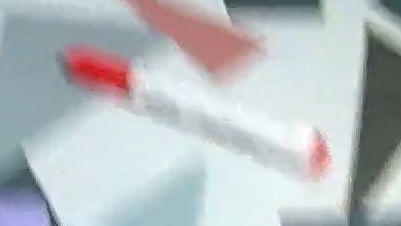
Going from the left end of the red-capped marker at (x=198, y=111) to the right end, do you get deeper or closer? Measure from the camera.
closer

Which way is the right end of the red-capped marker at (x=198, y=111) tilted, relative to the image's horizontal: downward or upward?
down

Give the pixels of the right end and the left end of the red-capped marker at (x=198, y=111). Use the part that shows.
(x=331, y=167) and (x=62, y=57)

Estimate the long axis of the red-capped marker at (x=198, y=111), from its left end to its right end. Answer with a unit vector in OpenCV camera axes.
(0.90, 0.36, -0.25)

